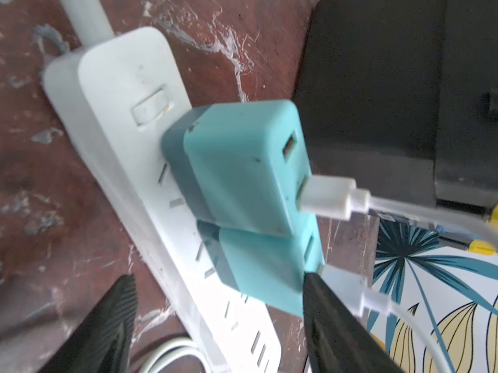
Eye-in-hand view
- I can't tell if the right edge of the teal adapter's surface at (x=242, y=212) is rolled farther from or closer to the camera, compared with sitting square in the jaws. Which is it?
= Closer.
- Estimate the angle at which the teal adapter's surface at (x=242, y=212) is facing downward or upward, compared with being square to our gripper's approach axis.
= Down by 9 degrees.
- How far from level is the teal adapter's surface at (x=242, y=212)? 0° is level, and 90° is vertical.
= 83 degrees.
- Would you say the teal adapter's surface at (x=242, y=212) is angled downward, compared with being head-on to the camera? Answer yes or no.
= Yes.
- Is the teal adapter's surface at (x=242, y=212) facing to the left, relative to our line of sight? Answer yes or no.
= Yes.
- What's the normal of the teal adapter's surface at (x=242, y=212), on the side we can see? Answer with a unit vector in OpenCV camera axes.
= [-0.41, 0.64, -0.65]
